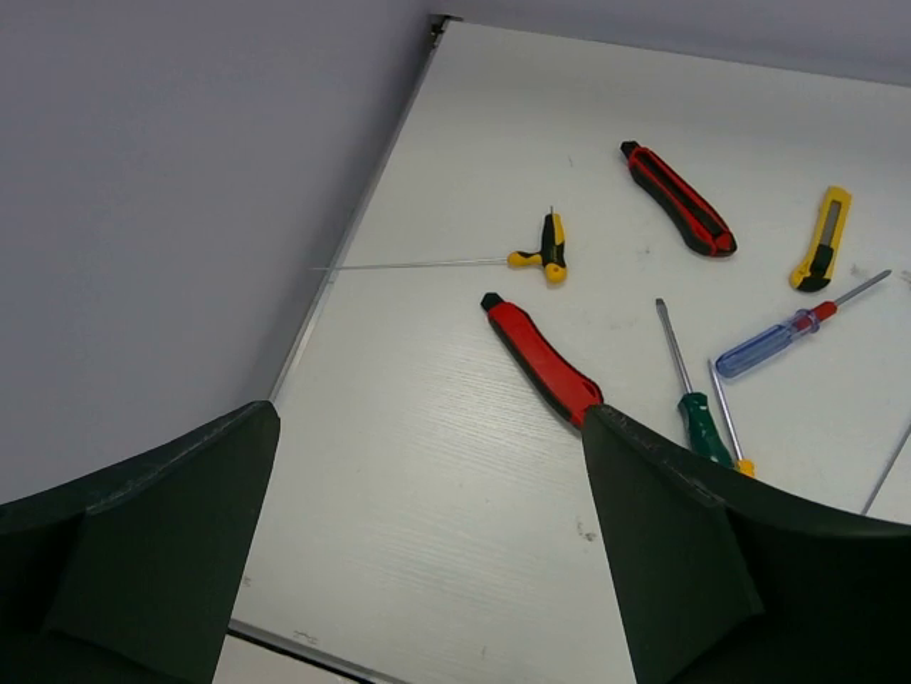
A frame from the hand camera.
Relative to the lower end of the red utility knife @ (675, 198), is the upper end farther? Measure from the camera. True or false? true
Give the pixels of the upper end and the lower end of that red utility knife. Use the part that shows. (624, 141) and (727, 255)
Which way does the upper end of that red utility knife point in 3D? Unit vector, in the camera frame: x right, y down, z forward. [-0.46, -0.79, 0.41]
